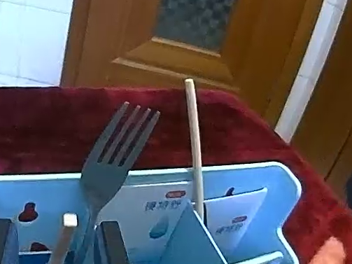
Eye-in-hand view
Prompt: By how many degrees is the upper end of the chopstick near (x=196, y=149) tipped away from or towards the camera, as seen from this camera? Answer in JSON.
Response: {"direction": "towards", "degrees": 26}

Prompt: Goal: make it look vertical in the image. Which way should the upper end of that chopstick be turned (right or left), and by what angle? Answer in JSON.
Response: {"turn": "right", "degrees": 4}

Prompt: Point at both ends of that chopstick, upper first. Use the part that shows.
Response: (x=189, y=78) and (x=200, y=220)

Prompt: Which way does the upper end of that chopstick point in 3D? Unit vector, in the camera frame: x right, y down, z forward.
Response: (-0.10, -0.92, -0.39)

